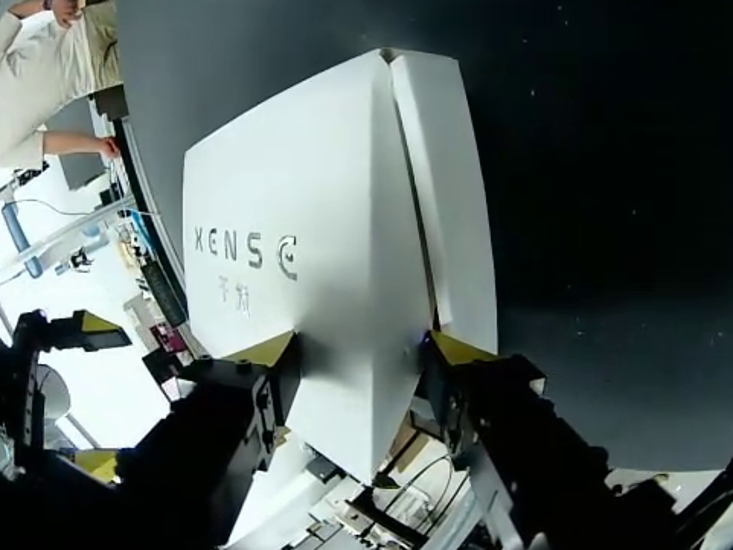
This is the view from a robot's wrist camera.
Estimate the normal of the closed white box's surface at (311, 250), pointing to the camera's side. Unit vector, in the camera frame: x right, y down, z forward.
(-0.66, 0.20, -0.72)
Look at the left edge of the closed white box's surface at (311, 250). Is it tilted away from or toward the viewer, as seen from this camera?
Away.
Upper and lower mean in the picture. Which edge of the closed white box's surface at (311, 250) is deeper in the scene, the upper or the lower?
Lower.
